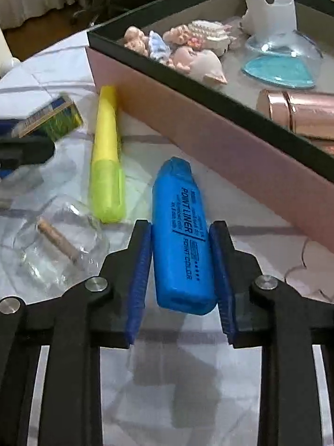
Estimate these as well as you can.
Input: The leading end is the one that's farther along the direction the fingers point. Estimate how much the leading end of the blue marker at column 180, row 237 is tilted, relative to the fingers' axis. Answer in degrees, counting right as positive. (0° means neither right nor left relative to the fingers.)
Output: -5
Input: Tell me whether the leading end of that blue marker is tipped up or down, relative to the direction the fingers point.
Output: up
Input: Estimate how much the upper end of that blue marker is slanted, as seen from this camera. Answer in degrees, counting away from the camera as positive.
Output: 32
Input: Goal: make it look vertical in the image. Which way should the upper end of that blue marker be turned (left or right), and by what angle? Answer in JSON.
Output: {"turn": "right", "degrees": 5}
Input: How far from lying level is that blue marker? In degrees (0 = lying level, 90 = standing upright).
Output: 7°
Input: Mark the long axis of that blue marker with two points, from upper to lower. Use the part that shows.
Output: column 174, row 157 and column 187, row 316
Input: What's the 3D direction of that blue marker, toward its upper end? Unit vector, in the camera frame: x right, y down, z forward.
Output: x=-0.04, y=-0.84, z=0.54
